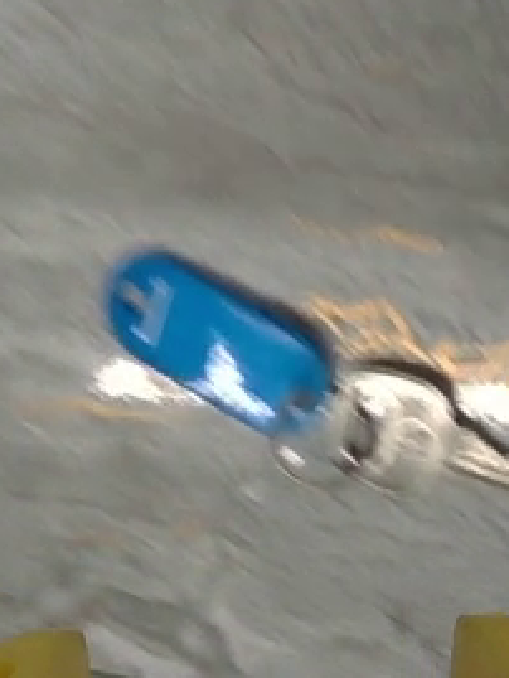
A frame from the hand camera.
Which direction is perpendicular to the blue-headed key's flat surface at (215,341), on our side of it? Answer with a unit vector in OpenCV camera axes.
(-0.41, 0.23, -0.88)
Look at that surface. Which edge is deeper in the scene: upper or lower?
the lower edge
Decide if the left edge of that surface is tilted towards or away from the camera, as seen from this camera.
away from the camera
